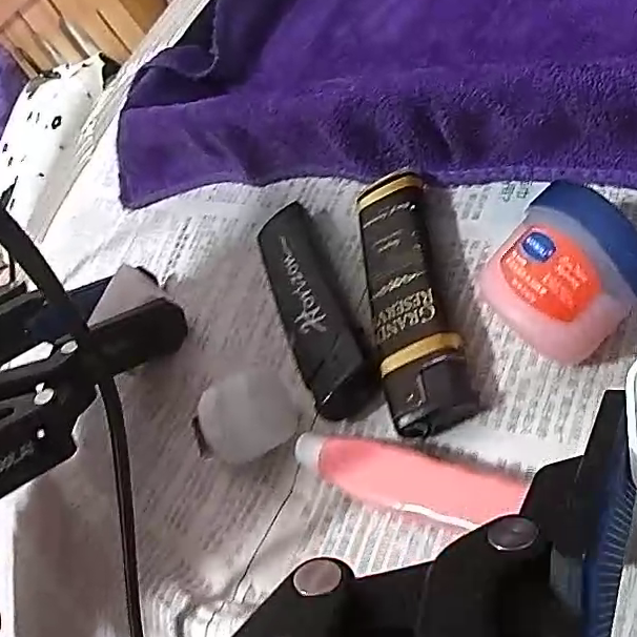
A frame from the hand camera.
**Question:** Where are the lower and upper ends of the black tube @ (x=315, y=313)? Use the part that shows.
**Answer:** (x=359, y=416) and (x=277, y=207)

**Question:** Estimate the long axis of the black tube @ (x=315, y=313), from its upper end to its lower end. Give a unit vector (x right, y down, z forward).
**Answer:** (0.27, 0.65, -0.71)

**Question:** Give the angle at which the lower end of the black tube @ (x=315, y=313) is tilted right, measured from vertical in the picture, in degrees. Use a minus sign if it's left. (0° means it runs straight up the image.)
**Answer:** 22

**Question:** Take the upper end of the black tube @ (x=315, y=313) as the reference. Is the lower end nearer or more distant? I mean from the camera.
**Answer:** Nearer

